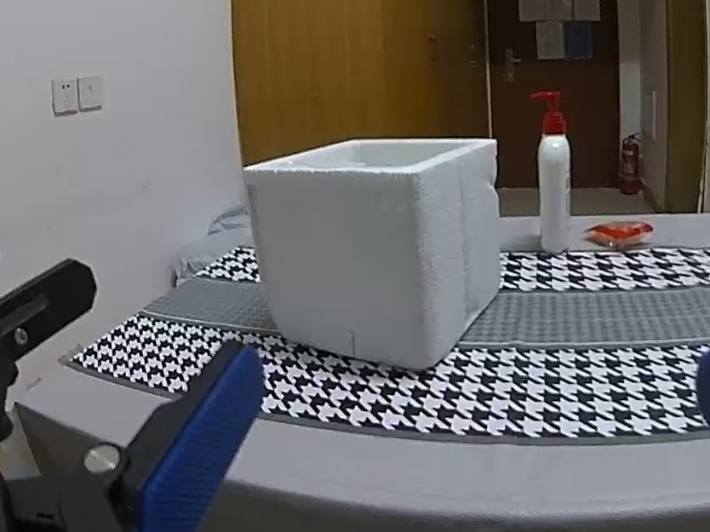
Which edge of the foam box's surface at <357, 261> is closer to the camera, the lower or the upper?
Upper
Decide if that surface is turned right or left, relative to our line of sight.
Left
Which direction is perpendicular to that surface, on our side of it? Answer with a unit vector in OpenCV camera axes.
(-0.52, 0.36, -0.77)
